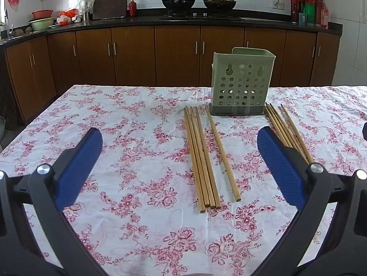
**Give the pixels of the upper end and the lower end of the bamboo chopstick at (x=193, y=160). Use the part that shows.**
(x=184, y=107) and (x=203, y=212)

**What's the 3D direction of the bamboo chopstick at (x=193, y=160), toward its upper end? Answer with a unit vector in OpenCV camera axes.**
(-0.09, -0.63, 0.77)

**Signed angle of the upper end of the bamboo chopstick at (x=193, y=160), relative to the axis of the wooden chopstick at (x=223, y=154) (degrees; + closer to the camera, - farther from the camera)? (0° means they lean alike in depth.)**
0

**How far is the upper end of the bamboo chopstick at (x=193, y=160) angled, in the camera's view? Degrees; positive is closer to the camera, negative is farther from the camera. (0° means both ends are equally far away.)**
-48

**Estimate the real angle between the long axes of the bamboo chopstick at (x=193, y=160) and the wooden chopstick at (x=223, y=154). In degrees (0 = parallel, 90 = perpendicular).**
1°

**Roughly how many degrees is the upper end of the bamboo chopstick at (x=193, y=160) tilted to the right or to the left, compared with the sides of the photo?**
10° to the left

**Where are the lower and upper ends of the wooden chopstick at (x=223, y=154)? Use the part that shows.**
(x=238, y=201) and (x=206, y=106)

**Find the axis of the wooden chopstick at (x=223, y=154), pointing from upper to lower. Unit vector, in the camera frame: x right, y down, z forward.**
(0.07, 0.63, -0.77)

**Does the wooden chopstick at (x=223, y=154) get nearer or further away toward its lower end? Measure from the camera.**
nearer

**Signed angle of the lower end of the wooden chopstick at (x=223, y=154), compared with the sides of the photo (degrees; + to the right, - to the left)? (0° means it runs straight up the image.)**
19

